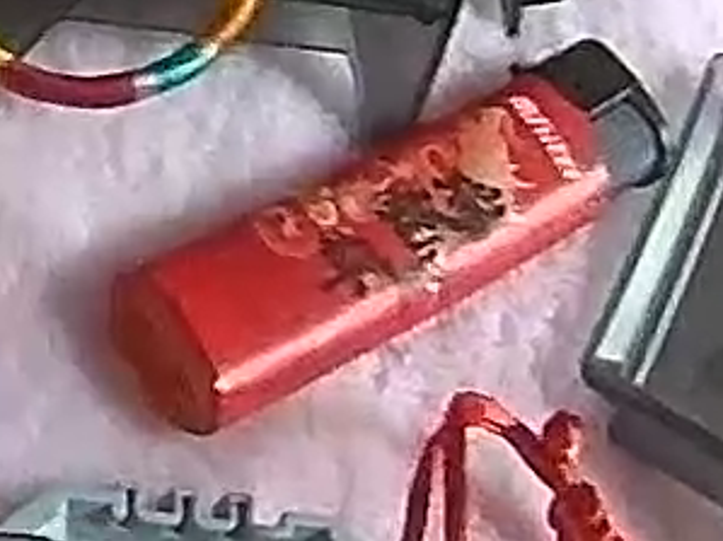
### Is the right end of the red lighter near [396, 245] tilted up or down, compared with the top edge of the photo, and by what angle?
up by 31 deg

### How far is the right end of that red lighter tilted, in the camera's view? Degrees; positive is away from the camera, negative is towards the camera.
43

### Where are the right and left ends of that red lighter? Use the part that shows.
[647, 87] and [134, 390]

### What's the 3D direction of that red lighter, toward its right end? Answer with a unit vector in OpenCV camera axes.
(0.68, -0.35, 0.64)

